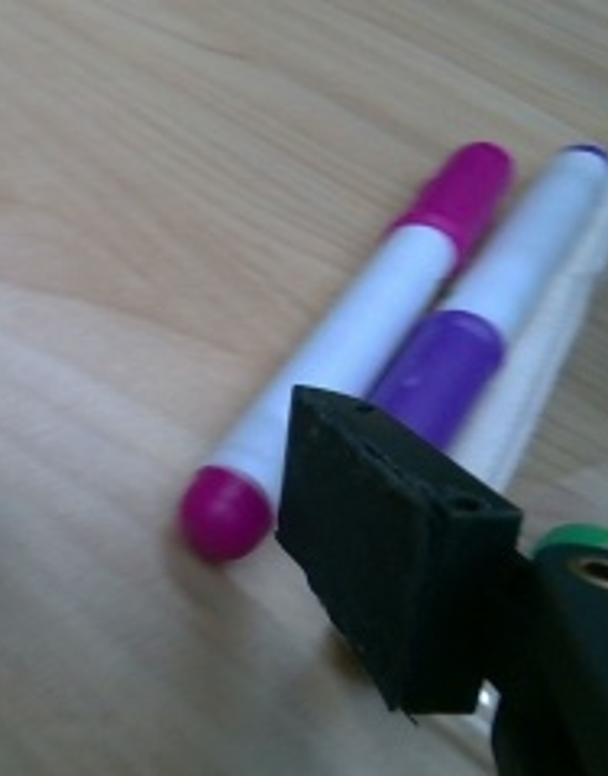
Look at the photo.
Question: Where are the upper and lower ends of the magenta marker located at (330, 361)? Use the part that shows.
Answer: (503, 150) and (183, 539)

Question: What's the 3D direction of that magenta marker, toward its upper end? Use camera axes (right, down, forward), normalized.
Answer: x=0.45, y=-0.58, z=0.68

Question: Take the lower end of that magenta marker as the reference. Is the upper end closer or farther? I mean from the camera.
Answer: farther

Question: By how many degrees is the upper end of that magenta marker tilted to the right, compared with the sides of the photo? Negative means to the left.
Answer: 39

